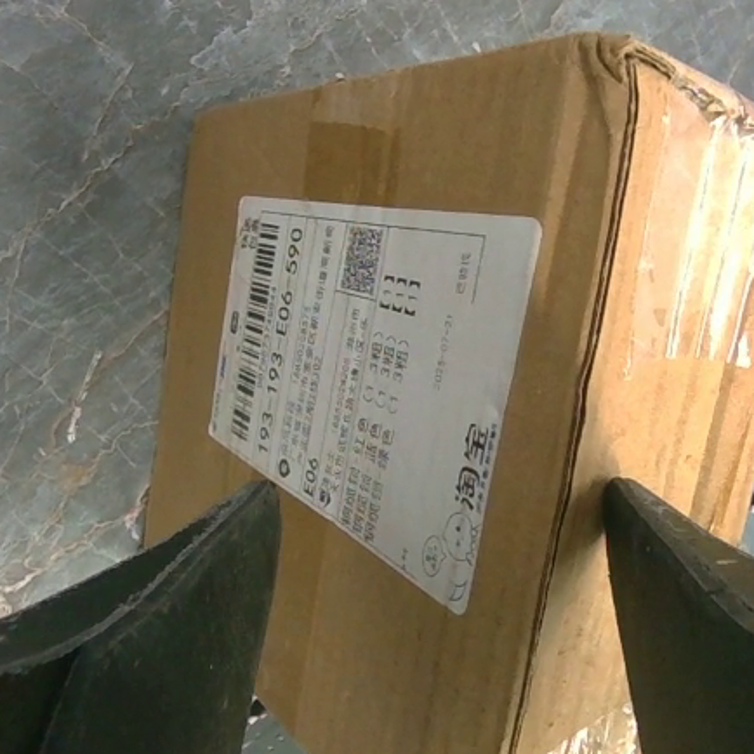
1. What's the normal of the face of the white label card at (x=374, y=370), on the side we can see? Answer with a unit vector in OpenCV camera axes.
[-0.81, -0.06, -0.58]
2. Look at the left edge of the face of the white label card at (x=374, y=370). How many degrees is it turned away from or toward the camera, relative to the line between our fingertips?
49 degrees away
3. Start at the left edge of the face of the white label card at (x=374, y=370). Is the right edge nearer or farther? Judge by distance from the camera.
nearer
